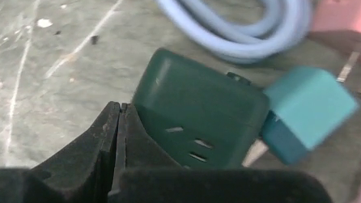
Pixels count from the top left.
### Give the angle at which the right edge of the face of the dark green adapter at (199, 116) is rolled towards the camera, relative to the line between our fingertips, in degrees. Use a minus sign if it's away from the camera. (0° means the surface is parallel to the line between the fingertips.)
2

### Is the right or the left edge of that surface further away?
right

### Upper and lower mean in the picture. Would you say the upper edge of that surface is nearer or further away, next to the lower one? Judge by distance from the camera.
nearer

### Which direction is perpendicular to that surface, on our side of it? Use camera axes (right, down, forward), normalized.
[0.09, 0.14, -0.99]

